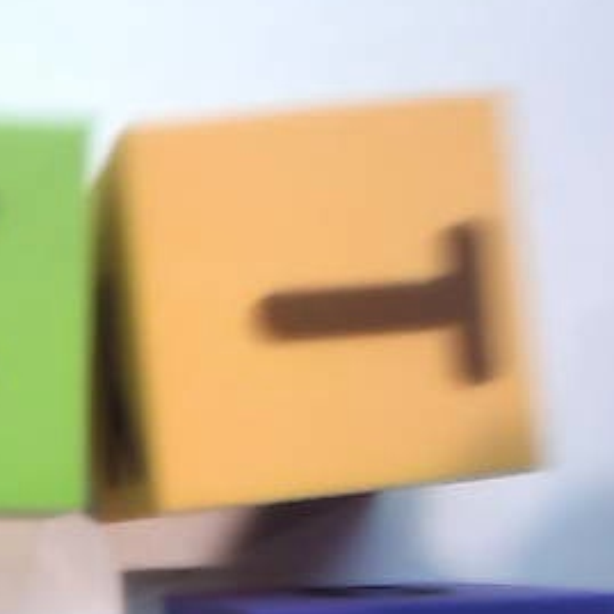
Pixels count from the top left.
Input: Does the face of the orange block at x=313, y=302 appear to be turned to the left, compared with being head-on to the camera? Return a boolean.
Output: false
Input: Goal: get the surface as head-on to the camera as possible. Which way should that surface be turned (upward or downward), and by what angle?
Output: turn it 11° downward
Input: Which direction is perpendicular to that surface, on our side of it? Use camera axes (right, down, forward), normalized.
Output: x=0.34, y=-0.17, z=-0.93
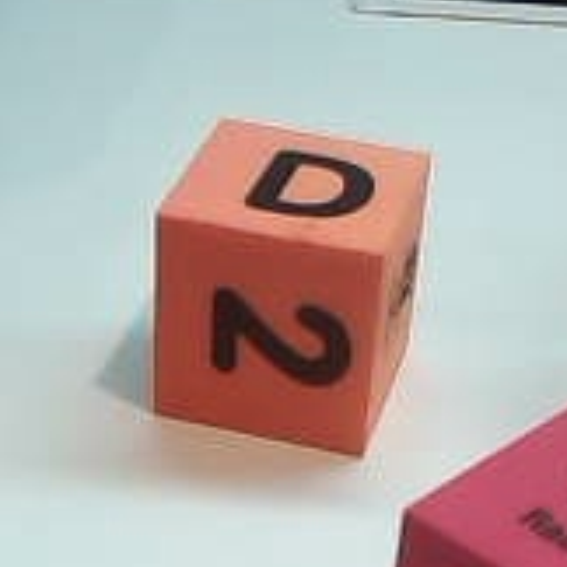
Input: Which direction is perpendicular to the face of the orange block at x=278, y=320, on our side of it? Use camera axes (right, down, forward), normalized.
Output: x=-0.26, y=0.45, z=-0.86
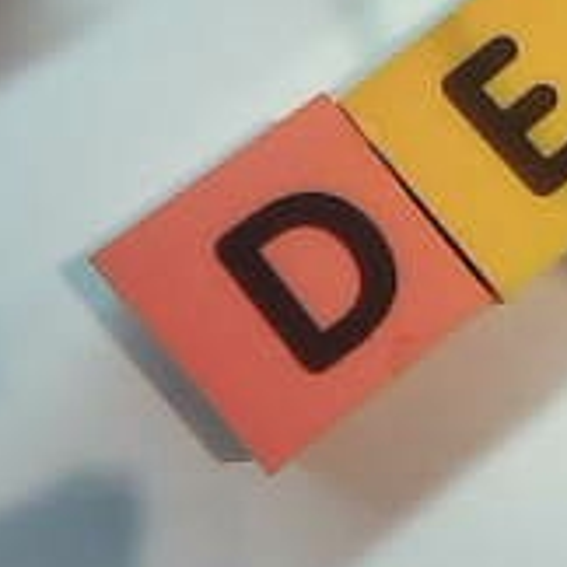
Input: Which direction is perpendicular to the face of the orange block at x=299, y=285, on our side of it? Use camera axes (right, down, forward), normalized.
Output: x=-0.06, y=-0.02, z=-1.00
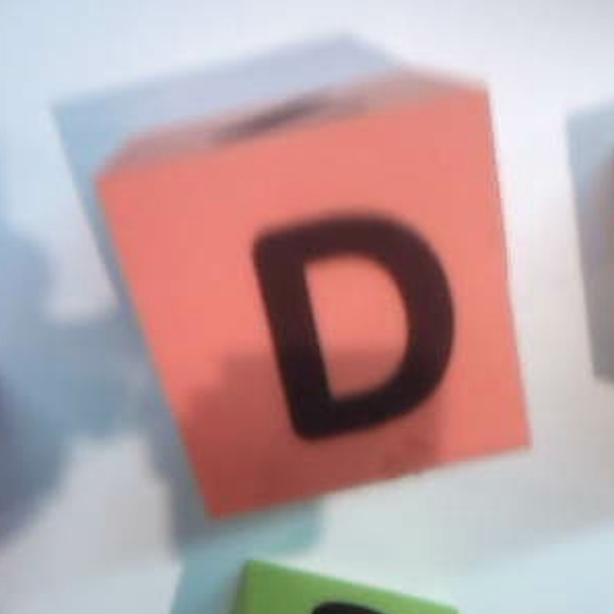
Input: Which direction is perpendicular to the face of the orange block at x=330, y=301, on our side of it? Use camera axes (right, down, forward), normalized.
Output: x=0.08, y=0.26, z=-0.96
